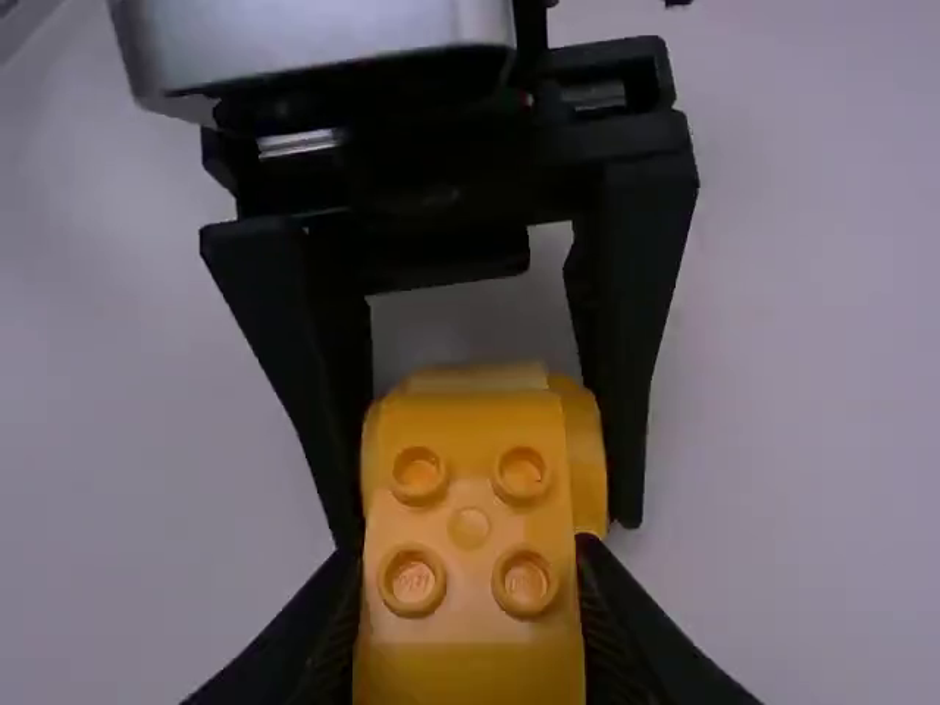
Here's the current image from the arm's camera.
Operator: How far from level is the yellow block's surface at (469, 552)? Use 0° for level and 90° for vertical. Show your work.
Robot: Normal (right, down, forward): (-0.03, -0.49, -0.87)
Up: (-0.10, -0.58, -0.81)
Result: 7°.
